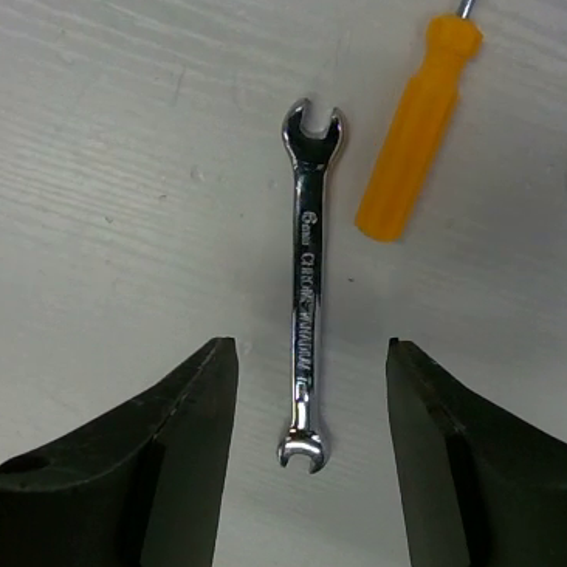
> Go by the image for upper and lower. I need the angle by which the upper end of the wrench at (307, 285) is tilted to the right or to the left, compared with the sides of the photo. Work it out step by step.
Ends: upper (313, 100); lower (302, 473)
Result: To the right by 2°.
